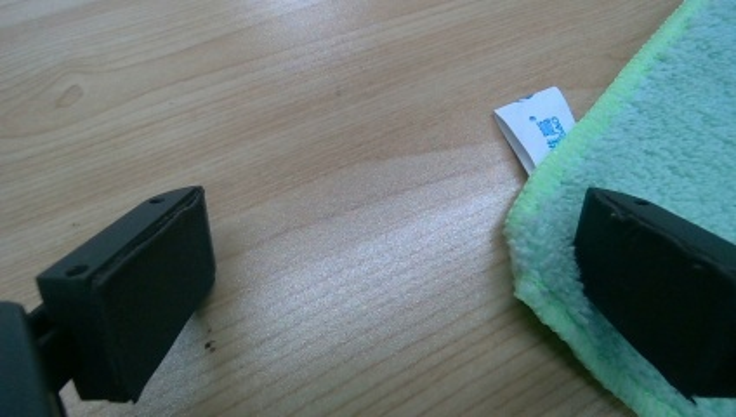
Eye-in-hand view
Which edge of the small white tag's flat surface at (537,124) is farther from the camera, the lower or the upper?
The upper edge.
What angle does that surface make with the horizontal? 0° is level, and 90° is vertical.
0°.
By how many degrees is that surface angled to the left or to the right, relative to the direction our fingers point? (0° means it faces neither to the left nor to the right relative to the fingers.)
2° to the right.
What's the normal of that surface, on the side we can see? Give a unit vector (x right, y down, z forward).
(0.03, -0.40, -0.92)
